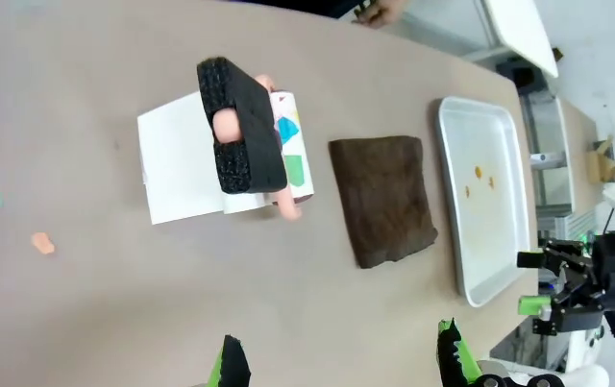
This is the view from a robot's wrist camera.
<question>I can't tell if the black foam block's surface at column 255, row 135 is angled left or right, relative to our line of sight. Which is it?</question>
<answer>Right</answer>
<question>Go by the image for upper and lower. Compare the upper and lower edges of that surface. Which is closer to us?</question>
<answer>Lower</answer>
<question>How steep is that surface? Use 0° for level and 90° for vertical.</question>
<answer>45°</answer>
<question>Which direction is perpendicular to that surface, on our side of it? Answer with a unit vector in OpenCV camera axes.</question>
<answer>x=0.96, y=-0.22, z=-0.19</answer>
